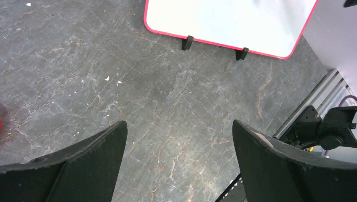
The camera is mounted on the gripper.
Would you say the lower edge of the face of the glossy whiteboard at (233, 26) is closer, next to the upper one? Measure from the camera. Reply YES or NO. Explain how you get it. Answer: Normal (right, down, forward): (0.24, 0.49, -0.84)
Result: NO
